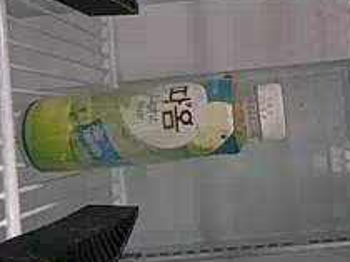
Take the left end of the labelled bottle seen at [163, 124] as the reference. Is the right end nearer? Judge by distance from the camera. Yes
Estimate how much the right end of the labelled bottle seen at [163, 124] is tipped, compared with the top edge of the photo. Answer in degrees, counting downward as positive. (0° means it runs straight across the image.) -5
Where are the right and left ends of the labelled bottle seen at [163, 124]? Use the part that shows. [284, 115] and [19, 136]
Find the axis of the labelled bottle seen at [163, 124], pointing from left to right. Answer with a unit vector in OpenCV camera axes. (0.97, -0.07, -0.22)
